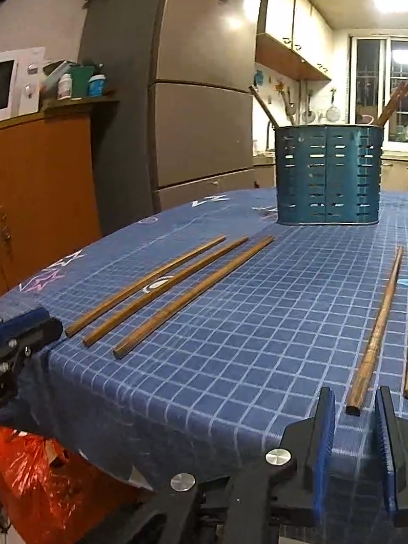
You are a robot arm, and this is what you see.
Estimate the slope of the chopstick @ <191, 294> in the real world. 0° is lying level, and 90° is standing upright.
1°

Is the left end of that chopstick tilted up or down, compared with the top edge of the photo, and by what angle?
Down by 37°

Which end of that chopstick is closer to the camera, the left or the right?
The left end

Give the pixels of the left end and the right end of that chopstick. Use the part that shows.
<114, 356> and <274, 238>

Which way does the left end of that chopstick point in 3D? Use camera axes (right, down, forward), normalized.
(-0.59, 0.36, -0.72)

